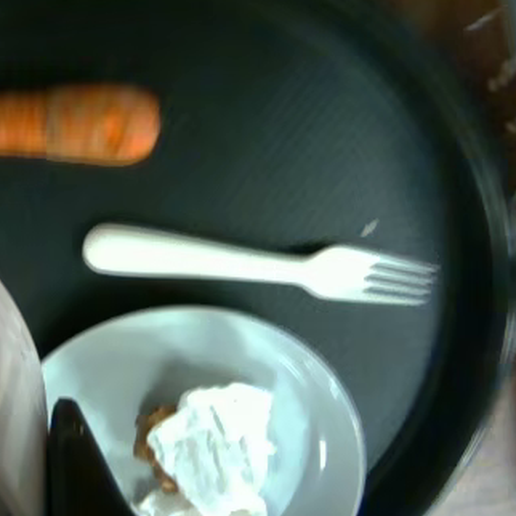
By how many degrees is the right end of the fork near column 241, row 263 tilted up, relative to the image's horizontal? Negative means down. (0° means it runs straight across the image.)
-7
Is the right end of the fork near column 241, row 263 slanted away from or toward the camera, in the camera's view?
away from the camera
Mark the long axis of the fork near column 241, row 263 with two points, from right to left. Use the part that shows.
column 434, row 287 and column 83, row 244
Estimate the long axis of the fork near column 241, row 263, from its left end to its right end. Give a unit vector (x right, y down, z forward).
(0.90, 0.11, 0.41)
